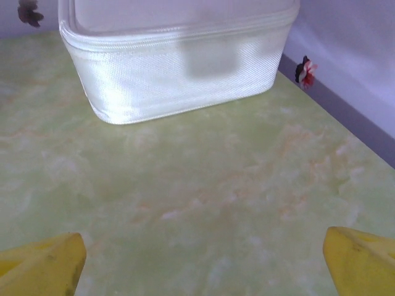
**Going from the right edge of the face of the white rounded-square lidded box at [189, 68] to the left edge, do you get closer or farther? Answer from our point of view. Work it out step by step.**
Normal (right, down, forward): x=0.35, y=0.73, z=-0.59
Result: Closer

